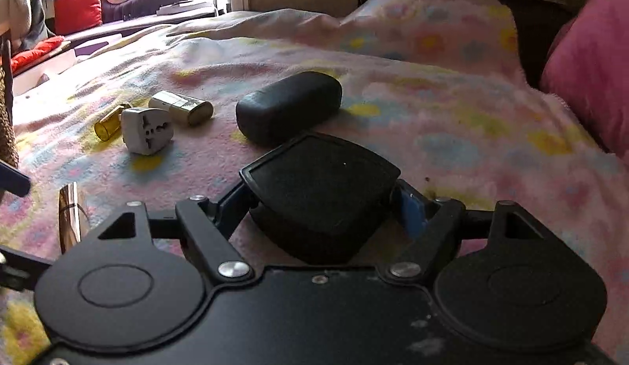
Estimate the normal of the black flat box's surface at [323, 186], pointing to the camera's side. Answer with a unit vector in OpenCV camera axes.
(-0.03, -0.72, -0.70)
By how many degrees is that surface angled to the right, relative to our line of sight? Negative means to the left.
-1
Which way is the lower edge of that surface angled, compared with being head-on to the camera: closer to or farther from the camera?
closer
